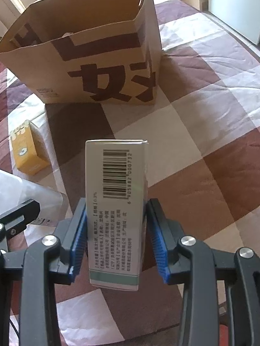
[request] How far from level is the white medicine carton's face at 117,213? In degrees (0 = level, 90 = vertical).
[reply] 21°
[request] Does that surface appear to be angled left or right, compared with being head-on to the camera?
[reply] left
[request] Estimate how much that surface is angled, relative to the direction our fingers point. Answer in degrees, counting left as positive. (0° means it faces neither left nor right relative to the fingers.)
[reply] 13
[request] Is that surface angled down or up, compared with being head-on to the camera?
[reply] down
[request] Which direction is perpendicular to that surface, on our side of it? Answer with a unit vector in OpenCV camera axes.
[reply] x=-0.15, y=0.13, z=-0.98
